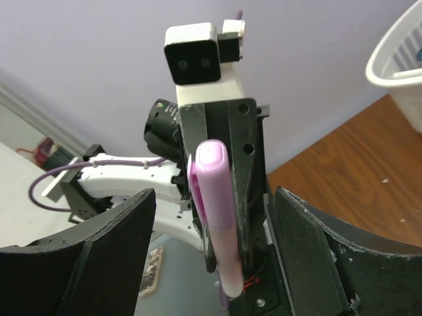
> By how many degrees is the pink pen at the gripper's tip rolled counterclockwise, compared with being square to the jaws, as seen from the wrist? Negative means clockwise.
9
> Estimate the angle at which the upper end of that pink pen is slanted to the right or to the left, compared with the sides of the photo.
Left by 11°
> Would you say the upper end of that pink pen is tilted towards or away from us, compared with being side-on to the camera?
Towards
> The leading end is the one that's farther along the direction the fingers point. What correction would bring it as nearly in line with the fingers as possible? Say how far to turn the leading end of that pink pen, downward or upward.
Turn it down by 75°
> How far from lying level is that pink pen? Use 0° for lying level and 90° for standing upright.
57°
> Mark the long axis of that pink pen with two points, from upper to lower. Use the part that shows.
<203, 141> and <235, 297>
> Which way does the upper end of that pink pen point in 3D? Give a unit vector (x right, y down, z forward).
[-0.16, -0.82, -0.56]
